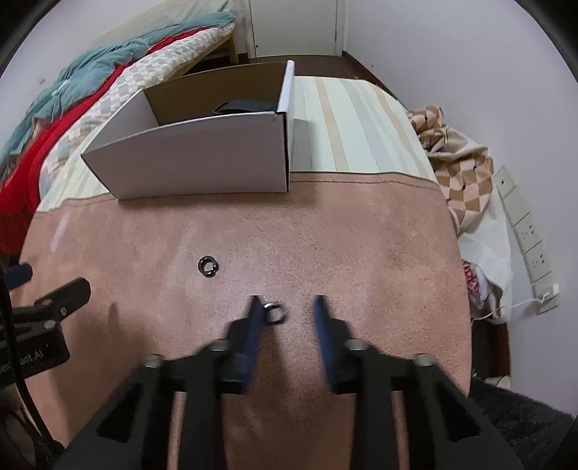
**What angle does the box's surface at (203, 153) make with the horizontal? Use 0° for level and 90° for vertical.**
89°

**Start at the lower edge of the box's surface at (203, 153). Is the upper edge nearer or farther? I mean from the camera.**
nearer

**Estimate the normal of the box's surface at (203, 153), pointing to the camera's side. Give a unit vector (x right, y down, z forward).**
x=-0.05, y=0.87, z=-0.48

